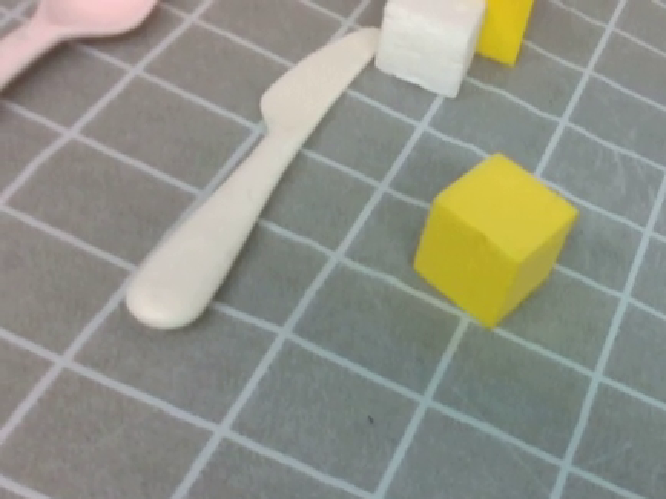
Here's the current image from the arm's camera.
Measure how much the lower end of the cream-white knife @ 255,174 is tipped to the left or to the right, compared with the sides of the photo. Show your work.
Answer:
Ends: lower 151,328; upper 360,15
Result: 34° left.
